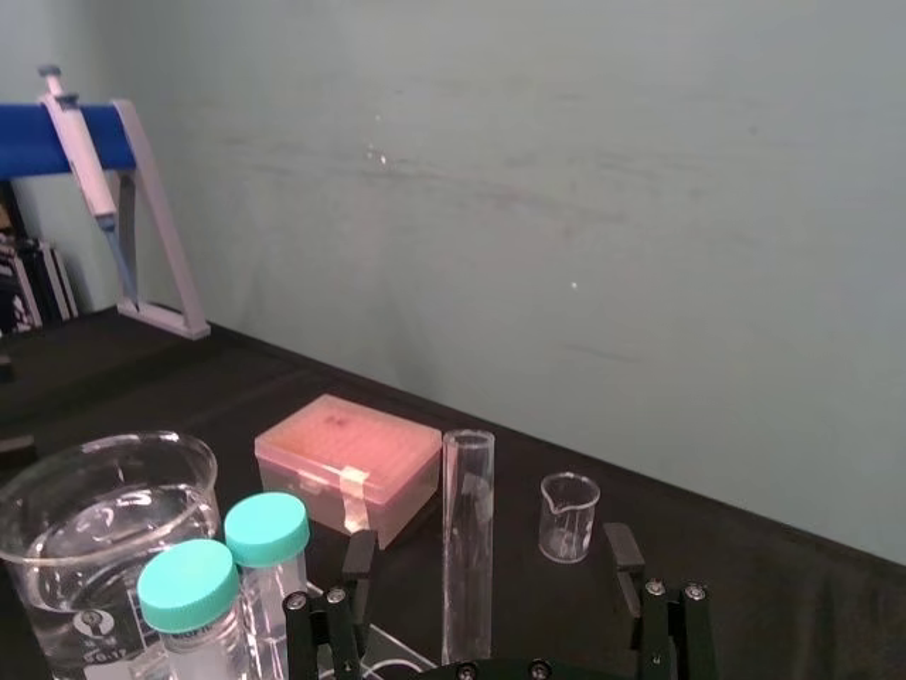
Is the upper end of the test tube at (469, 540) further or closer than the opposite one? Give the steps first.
Ends: upper (471, 431); lower (466, 664)
Axis, lower to upper (right, down, forward): (0.01, -0.99, -0.17)
Result: closer
